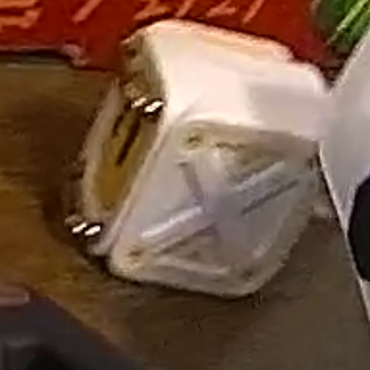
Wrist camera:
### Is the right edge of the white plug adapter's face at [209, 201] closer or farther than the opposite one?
Farther.

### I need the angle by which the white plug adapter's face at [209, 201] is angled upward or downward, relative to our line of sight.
40 deg downward.

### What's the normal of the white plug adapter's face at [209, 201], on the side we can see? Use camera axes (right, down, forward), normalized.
x=0.24, y=0.62, z=-0.75

